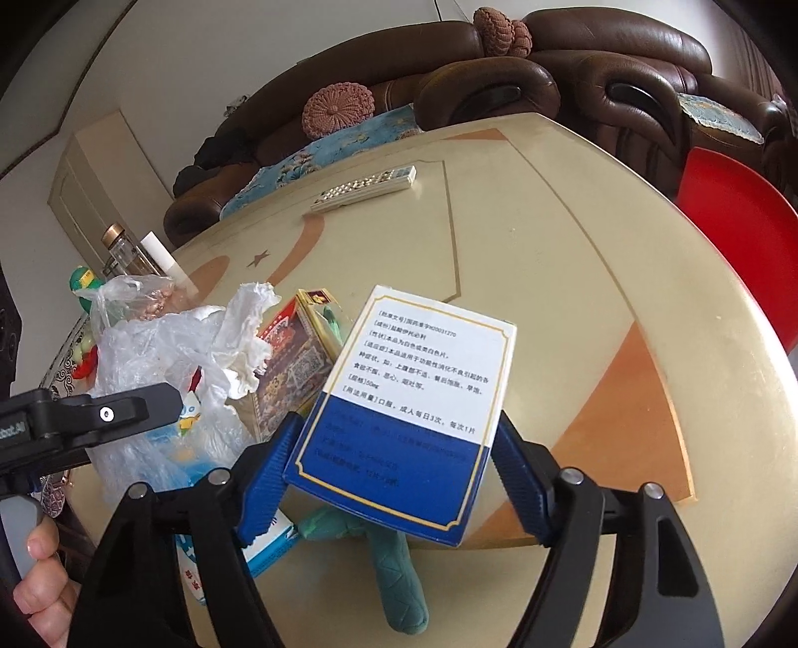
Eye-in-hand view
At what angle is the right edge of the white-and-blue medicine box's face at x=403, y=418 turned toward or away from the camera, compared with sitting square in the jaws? toward the camera by 4 deg
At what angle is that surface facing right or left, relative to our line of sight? left by 2 deg
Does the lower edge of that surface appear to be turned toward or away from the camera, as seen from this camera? toward the camera
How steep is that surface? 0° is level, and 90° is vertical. 20 deg
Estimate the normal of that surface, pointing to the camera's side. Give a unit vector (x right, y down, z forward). x=-0.05, y=-0.54, z=-0.84
